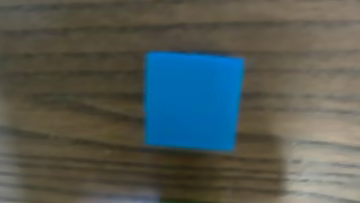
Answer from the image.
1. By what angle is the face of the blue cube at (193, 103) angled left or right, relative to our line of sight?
Left by 1°.
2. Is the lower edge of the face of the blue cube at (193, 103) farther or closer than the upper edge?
Farther.
